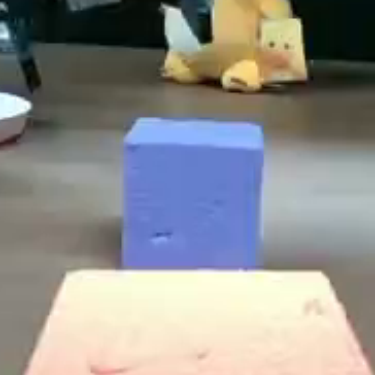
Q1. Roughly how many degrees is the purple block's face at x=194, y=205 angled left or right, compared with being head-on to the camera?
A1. 3° left.

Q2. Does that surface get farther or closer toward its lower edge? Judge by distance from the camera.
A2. Farther.

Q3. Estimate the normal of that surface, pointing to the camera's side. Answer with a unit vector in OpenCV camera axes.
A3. x=-0.06, y=0.28, z=-0.96

